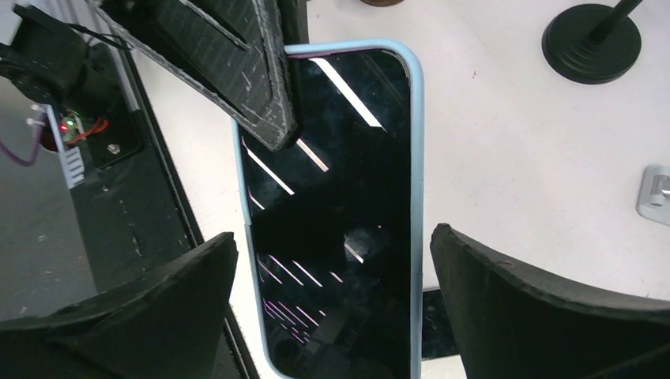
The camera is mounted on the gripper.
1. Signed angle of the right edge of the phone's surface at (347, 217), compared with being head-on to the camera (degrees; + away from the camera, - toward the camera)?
-17
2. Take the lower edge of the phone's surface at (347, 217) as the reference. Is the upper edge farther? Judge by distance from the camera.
No.
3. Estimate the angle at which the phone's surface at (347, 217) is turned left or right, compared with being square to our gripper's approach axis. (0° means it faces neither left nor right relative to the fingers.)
Left by 22 degrees.
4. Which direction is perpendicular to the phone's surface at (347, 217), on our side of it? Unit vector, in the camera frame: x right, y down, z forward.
(-0.32, 0.23, -0.92)
